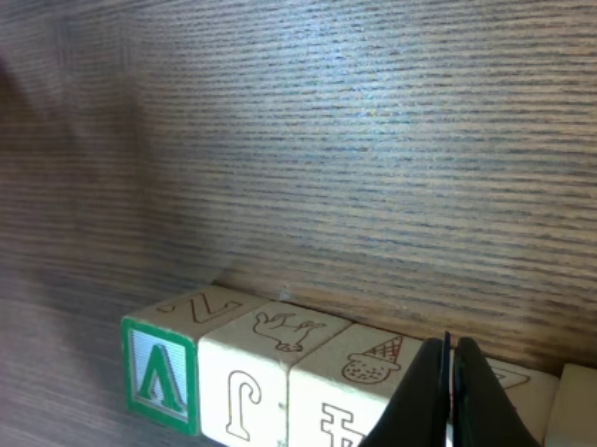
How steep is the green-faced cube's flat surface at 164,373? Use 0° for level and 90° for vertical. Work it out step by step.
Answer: Normal (right, down, forward): (-0.63, 0.18, -0.75)
Up: (-0.64, 0.18, -0.75)
Result: 0 degrees
